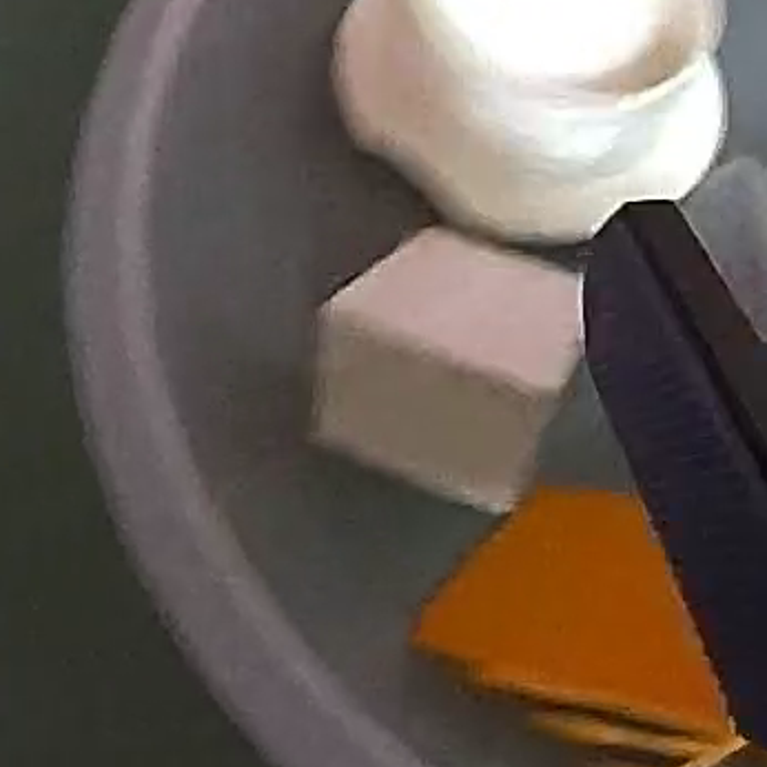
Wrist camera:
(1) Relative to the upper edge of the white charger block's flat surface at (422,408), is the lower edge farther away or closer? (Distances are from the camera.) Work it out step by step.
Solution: Normal (right, down, forward): (-0.39, 0.74, -0.55)
Result: farther away
